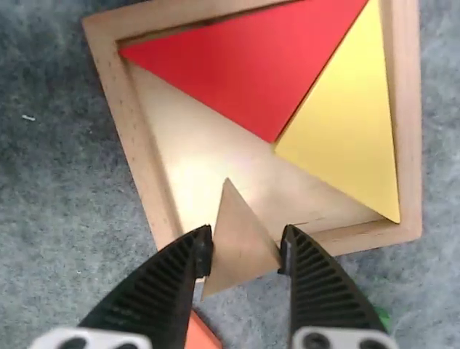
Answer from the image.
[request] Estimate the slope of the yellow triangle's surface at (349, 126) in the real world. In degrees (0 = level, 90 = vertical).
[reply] 1 deg
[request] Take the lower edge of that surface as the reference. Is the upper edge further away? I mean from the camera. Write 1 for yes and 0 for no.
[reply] 0
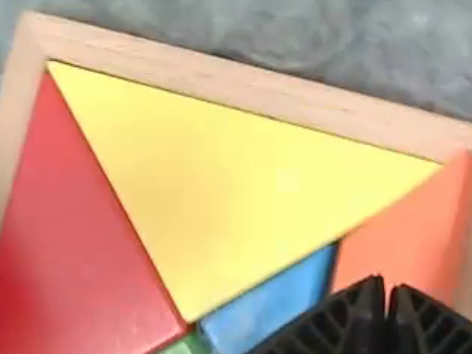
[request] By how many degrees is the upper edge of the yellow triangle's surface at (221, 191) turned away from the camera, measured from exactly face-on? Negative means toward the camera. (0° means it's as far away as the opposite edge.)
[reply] 4
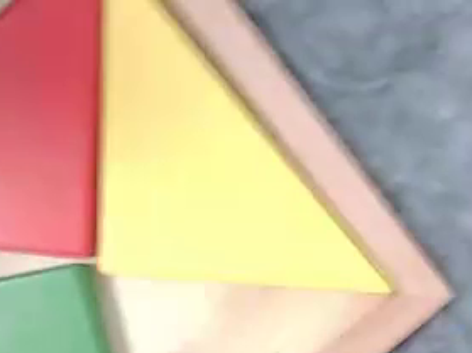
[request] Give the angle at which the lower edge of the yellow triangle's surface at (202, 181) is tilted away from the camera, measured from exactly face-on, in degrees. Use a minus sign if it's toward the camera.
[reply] -5
